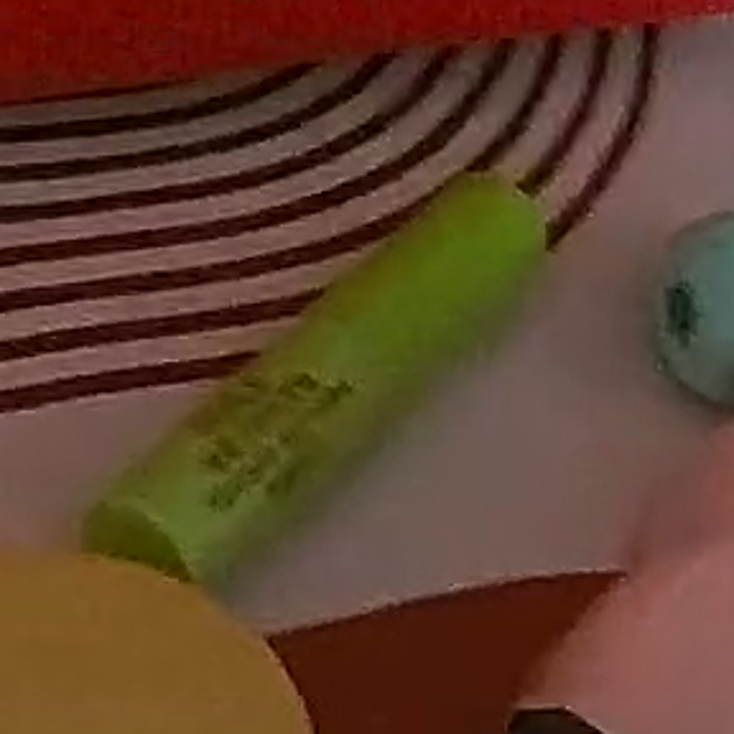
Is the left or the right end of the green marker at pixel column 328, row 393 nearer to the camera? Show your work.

Ends: left column 119, row 590; right column 533, row 191
Axis, right to left (right, down, forward): x=-0.53, y=0.51, z=-0.68
Result: the left end

